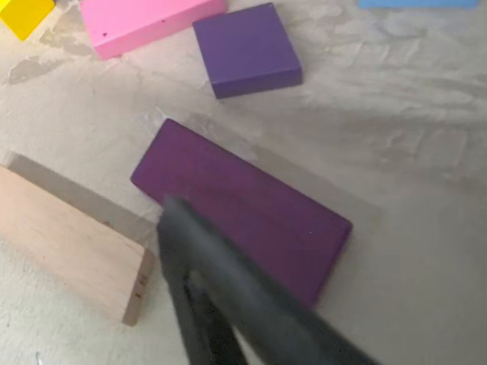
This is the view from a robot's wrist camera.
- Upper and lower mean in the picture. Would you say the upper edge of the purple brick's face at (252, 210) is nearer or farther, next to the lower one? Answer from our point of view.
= Farther.
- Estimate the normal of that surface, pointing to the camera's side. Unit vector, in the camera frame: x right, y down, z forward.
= (-0.08, -0.25, -0.97)
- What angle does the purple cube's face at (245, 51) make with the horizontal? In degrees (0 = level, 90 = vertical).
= 1°.
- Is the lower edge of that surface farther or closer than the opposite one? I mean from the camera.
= Closer.
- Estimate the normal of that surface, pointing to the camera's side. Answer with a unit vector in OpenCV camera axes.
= (-0.08, -0.26, -0.96)
